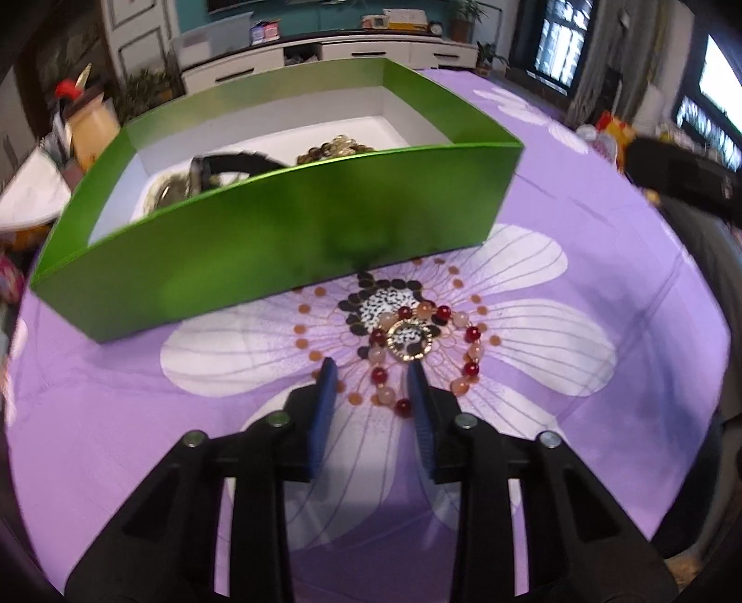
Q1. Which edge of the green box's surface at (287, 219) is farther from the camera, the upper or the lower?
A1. Lower

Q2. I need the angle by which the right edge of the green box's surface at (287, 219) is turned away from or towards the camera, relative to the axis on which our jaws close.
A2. 18° away

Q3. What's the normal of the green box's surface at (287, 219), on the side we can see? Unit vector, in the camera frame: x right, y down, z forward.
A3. [0.31, 0.83, -0.47]

